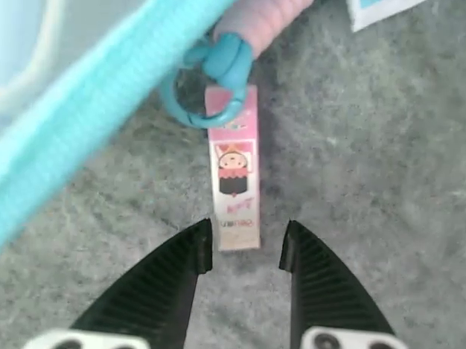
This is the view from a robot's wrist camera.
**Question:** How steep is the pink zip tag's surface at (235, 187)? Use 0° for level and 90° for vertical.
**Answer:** 0°.

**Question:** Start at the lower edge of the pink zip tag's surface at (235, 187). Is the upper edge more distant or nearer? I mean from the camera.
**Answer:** Nearer.

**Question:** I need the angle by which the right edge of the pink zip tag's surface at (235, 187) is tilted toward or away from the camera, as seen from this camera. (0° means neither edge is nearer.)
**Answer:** 3° away from the camera.

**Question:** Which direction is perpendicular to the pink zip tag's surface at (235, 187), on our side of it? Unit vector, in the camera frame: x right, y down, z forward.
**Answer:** [0.05, 0.25, -0.97]

